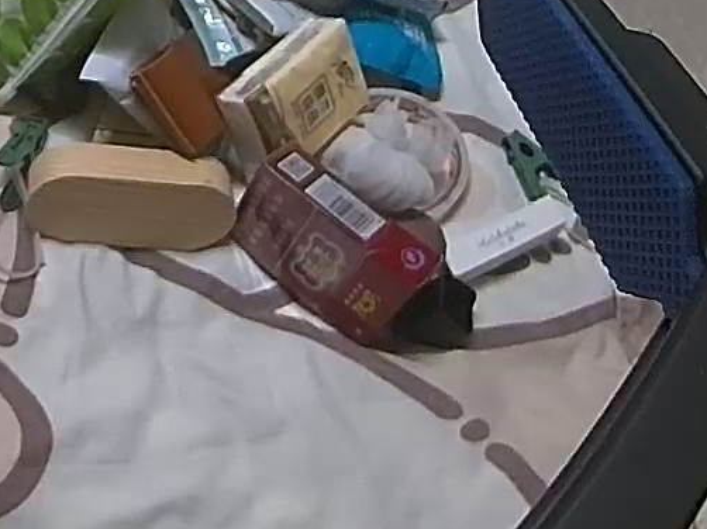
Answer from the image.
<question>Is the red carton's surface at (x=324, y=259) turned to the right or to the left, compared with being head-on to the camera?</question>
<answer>left</answer>
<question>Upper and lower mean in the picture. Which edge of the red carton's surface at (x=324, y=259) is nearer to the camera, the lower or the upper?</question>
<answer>upper</answer>
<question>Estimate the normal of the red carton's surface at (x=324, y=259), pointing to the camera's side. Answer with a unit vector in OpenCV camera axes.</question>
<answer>(-0.54, 0.53, -0.66)</answer>
